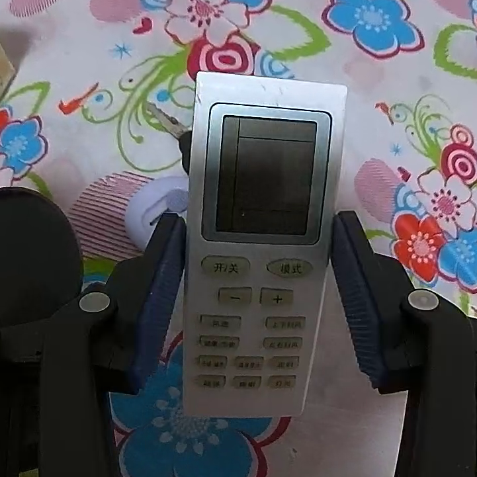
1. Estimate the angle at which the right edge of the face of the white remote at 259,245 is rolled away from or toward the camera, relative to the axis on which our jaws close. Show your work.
Normal (right, down, forward): x=0.04, y=0.36, z=-0.93
Line between the fingertips: x=1.00, y=0.01, z=-0.04
Result: 5° away from the camera
